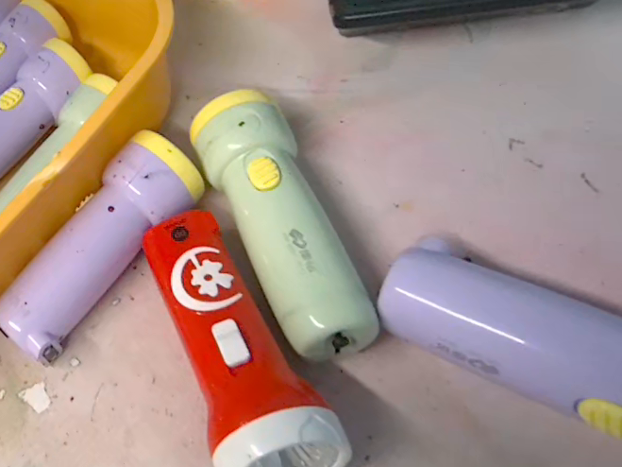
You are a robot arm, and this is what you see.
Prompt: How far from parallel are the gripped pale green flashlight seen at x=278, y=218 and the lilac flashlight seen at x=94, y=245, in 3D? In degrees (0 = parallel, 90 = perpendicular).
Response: 56°

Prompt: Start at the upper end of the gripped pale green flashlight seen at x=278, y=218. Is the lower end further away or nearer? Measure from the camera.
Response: nearer

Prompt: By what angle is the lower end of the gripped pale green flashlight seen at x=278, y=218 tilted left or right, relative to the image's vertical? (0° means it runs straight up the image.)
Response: 25° right

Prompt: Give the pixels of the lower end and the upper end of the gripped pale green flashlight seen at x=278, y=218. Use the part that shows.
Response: x=343, y=354 and x=220, y=95

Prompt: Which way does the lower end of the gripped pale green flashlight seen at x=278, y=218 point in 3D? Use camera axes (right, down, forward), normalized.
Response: [0.38, 0.83, -0.41]

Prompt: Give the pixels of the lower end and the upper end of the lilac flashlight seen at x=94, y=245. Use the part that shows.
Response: x=15, y=345 and x=173, y=144

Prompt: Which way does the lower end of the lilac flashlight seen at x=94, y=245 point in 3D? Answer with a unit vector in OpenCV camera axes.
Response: [-0.56, 0.77, -0.32]

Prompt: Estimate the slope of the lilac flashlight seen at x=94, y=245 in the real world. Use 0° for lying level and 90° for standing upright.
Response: 7°

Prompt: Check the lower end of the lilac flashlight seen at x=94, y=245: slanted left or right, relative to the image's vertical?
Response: left

